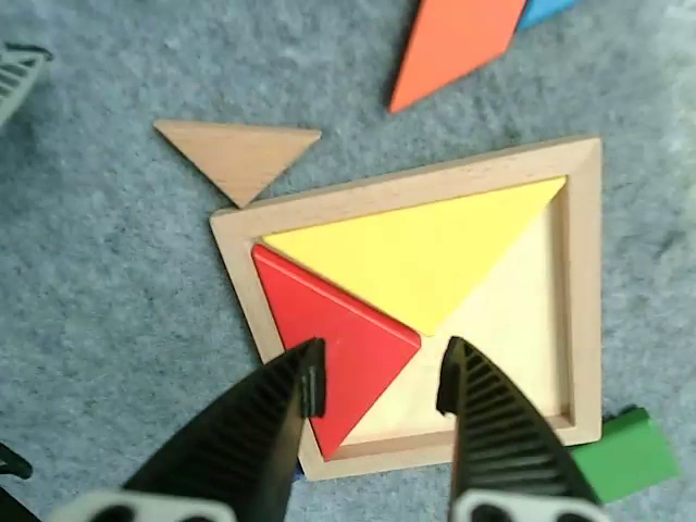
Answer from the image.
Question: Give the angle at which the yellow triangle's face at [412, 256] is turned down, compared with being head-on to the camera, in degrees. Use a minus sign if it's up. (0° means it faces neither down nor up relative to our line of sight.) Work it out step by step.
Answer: Normal (right, down, forward): x=-0.05, y=0.46, z=-0.88
Result: 27

